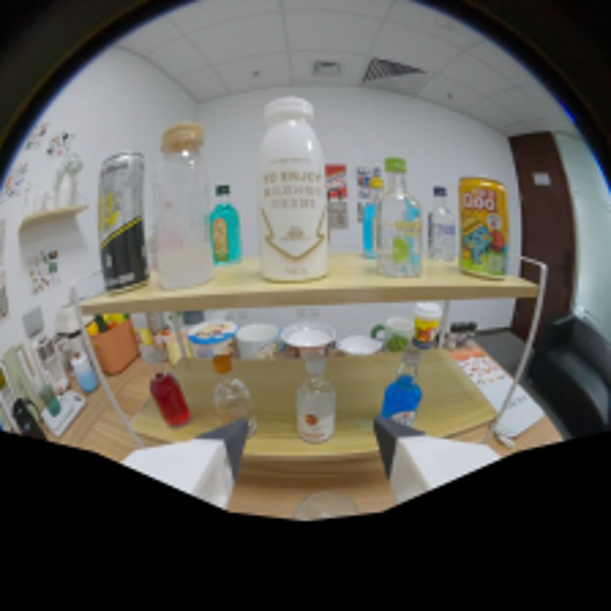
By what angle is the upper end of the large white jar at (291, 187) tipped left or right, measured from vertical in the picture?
4 degrees left
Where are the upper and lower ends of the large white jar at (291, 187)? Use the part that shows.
(285, 98) and (298, 280)
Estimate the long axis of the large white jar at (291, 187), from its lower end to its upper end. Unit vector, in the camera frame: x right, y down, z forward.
(-0.07, -0.96, -0.26)
